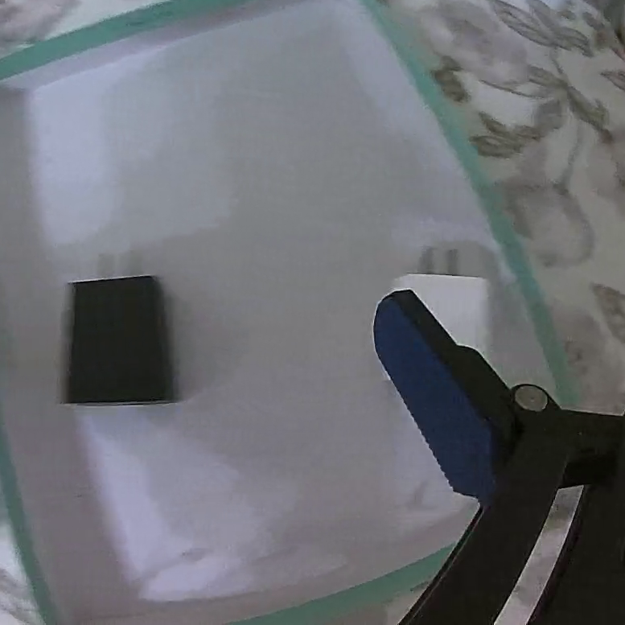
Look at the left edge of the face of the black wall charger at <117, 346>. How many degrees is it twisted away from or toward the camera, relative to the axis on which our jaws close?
12 deg away
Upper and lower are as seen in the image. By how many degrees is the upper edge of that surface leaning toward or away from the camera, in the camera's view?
10 deg away
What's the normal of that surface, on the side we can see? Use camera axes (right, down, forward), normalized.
[0.07, -0.22, -0.97]
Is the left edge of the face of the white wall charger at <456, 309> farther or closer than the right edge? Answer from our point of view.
closer
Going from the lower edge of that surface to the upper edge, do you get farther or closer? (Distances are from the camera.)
farther
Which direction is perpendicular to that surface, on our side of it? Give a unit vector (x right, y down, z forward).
[0.08, -0.16, -0.98]
